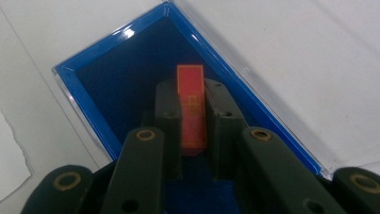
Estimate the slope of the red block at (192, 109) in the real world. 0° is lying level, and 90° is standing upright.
3 deg
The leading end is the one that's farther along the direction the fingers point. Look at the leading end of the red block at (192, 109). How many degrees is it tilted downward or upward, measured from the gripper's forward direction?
upward by 49 deg
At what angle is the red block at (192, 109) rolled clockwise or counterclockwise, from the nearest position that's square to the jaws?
counterclockwise by 3 deg
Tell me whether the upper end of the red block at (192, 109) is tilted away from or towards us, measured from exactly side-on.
away from us
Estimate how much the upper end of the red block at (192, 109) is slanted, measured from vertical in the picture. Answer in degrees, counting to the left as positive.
4
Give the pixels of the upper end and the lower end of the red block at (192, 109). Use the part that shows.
(188, 64) and (195, 155)
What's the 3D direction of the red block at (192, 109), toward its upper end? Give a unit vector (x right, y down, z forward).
[-0.07, -0.95, 0.30]
